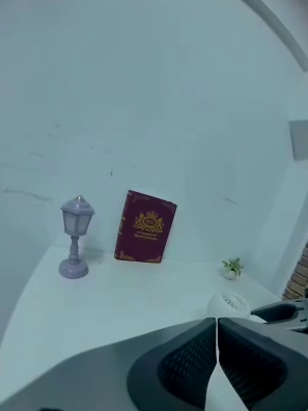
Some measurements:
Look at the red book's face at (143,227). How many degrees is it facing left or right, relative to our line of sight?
Right by 10°.
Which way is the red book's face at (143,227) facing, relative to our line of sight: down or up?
Down.
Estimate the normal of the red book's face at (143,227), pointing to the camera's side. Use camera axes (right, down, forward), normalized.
(0.22, 0.14, -0.97)
